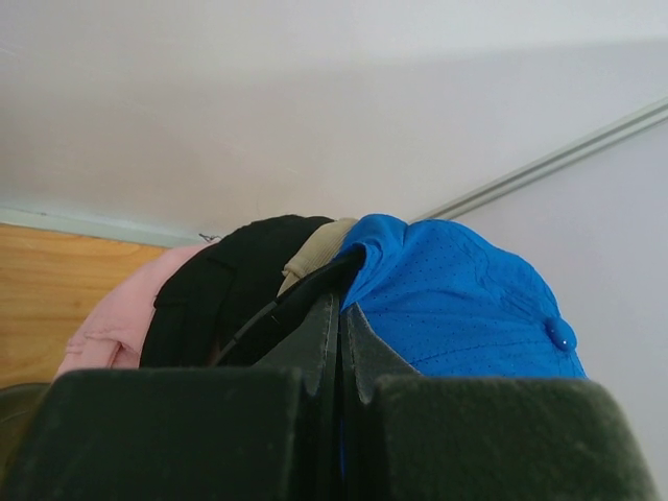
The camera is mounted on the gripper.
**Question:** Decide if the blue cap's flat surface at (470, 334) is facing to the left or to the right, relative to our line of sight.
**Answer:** right

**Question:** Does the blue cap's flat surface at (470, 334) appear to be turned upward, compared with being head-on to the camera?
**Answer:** yes

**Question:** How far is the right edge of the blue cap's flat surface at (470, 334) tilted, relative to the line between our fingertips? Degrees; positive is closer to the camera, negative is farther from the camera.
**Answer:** -15

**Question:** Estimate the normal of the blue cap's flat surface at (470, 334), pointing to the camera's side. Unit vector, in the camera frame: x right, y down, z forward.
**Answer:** x=0.25, y=-0.48, z=-0.84

